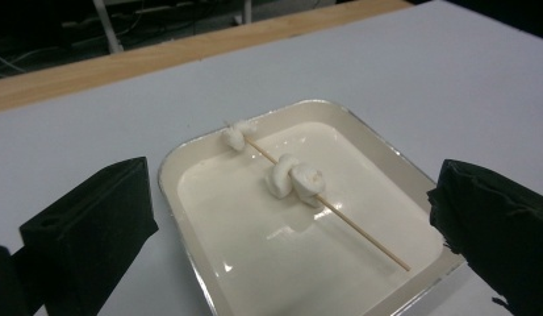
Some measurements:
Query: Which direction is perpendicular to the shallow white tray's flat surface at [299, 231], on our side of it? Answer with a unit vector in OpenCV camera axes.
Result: (0.04, -0.66, -0.75)
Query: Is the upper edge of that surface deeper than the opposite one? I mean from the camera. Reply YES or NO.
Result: YES
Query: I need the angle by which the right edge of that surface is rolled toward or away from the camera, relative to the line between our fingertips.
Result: 1° away from the camera.
